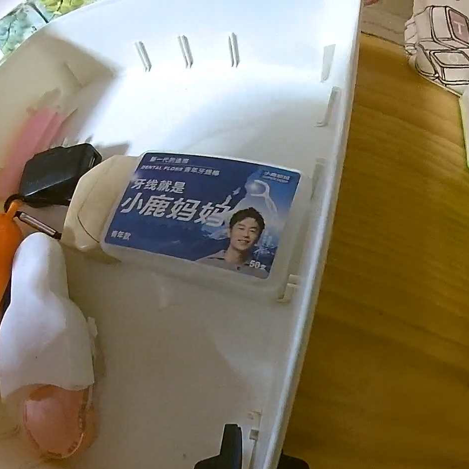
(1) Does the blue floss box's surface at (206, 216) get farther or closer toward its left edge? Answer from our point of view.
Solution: Farther
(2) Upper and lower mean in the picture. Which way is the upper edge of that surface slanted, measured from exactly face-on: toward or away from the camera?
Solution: Away
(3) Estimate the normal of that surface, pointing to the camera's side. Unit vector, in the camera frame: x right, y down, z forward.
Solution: (-0.16, -0.39, -0.91)
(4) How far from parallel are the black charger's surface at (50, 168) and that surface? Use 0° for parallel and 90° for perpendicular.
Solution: 6°
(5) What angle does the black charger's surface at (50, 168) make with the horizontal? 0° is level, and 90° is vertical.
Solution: 6°
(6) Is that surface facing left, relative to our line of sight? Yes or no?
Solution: Yes
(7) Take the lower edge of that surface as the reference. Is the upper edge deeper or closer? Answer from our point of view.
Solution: Deeper
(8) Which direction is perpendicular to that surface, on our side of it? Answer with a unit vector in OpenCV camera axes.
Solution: (-0.08, -0.33, -0.94)
